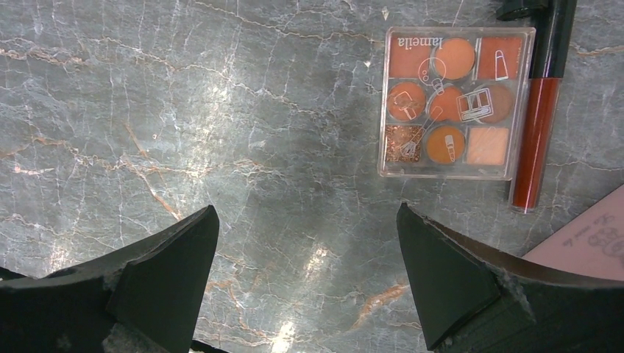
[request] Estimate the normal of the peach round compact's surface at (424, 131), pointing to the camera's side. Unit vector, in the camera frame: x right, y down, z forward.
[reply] [-0.04, 0.26, -0.96]
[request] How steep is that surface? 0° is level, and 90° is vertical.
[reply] 3°
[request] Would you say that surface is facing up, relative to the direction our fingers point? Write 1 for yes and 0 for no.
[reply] 1
